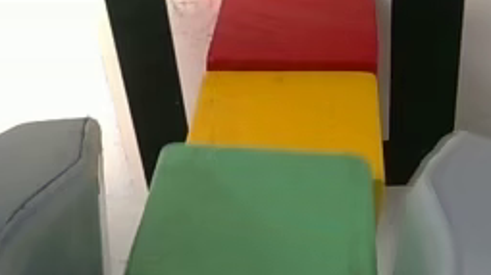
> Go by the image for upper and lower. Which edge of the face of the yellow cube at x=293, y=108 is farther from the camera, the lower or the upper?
the upper edge
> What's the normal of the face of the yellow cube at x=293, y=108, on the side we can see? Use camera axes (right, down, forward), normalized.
[-0.03, -0.79, -0.62]
